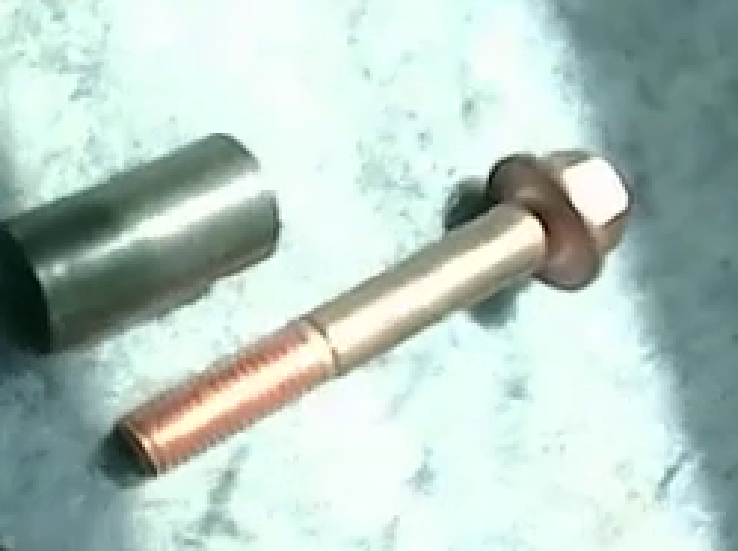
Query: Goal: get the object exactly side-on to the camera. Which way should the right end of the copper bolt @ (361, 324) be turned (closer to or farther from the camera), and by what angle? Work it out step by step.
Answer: Ends: right (622, 179); left (130, 453)
Axis, left to right (right, down, forward): (0.79, -0.47, 0.40)
Result: Turn it closer to the camera by 23 deg.
